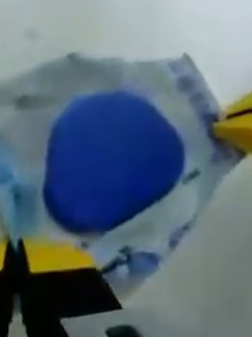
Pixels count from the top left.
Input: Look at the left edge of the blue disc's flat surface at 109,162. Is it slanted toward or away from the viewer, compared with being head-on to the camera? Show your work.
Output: Normal (right, down, forward): (0.65, -0.21, -0.73)
Result: toward
